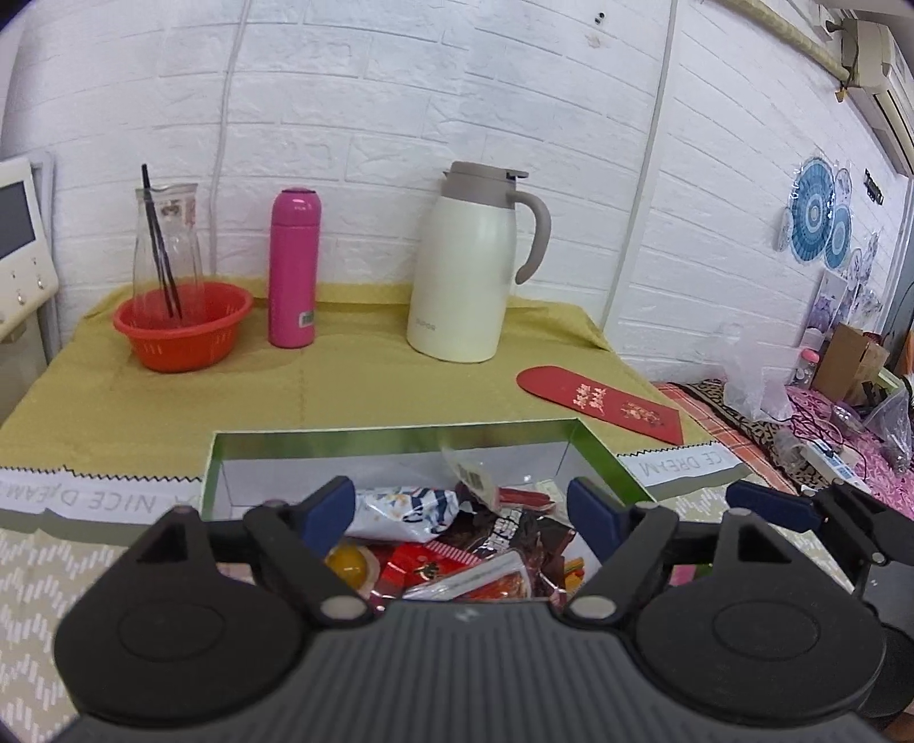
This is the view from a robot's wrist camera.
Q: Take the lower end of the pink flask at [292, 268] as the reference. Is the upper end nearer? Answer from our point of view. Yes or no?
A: yes
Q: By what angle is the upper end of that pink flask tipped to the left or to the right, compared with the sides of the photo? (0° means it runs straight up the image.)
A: right by 2 deg
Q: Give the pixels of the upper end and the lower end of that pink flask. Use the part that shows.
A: [297, 188] and [291, 348]
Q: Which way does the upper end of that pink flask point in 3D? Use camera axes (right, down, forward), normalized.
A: x=0.14, y=-0.90, z=-0.41
